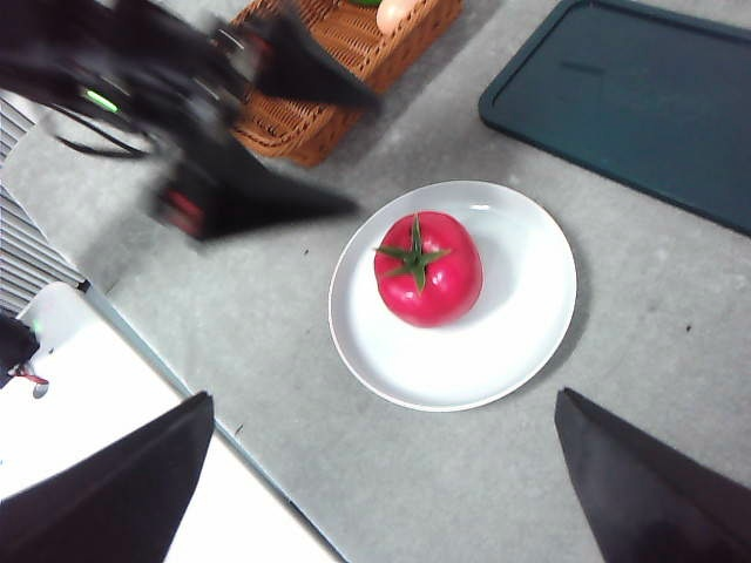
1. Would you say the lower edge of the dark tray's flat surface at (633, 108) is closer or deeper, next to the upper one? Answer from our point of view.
Closer.
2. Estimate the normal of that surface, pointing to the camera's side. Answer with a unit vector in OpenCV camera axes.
x=-0.34, y=-0.43, z=-0.84
